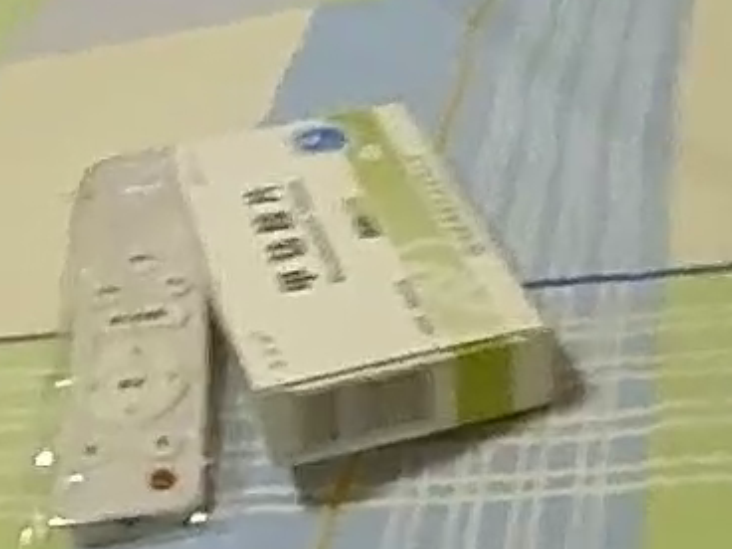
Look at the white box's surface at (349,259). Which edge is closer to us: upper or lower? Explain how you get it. Normal (right, down, forward): [-0.07, -0.81, -0.58]
Result: lower
